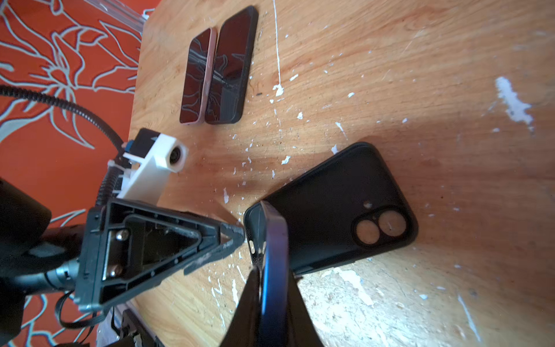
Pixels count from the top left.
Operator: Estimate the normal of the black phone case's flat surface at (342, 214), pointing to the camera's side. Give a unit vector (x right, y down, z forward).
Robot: [-0.59, -0.11, -0.80]
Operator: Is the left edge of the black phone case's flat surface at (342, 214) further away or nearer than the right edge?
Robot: further away
